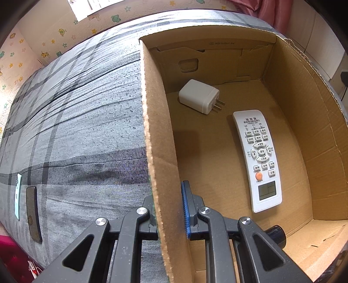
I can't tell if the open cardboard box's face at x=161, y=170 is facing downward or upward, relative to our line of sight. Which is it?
Up.
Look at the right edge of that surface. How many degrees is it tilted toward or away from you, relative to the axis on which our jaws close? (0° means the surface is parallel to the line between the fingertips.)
Away by 65°.
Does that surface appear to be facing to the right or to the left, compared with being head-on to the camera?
Right.
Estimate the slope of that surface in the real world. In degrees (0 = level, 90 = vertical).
76°.
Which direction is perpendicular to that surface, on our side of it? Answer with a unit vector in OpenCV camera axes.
x=0.92, y=-0.29, z=-0.28
